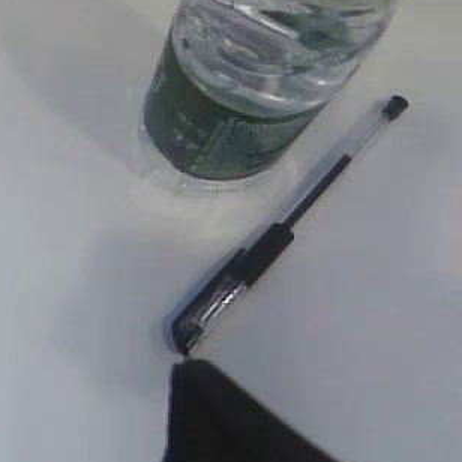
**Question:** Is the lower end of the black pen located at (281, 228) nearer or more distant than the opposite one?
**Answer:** nearer

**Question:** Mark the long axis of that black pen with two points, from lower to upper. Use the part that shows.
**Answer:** (175, 348) and (399, 95)

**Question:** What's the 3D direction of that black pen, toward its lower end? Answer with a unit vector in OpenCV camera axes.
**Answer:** (-0.58, 0.67, -0.46)

